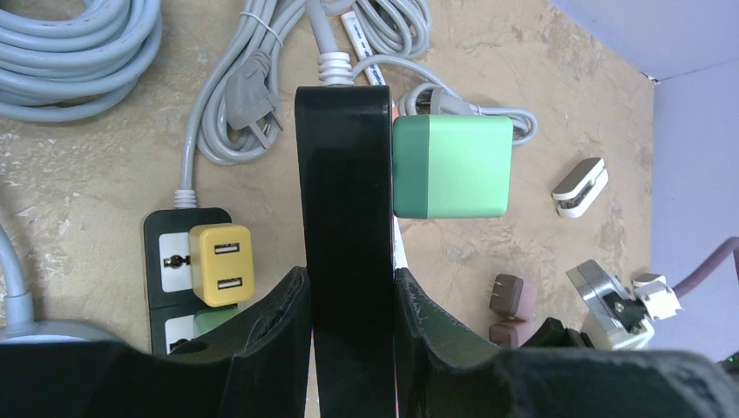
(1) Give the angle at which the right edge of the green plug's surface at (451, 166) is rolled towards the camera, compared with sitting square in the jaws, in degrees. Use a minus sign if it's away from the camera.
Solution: -1
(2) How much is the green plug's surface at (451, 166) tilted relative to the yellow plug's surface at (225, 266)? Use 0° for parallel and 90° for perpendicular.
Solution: 37°
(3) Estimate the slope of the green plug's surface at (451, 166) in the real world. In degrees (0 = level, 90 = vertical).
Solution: 35°
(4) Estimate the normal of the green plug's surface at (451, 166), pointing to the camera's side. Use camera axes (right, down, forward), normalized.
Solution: x=0.01, y=0.20, z=-0.98
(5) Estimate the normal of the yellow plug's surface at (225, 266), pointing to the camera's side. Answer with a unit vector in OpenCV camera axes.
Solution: x=0.57, y=-0.03, z=-0.82
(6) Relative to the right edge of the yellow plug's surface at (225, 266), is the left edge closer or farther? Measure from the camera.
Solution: closer
